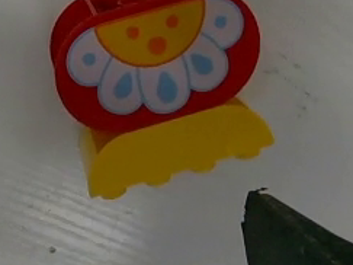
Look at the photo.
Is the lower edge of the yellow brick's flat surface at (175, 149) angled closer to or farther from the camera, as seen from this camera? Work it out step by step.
Normal (right, down, forward): x=0.23, y=0.40, z=-0.89
Result: farther from the camera
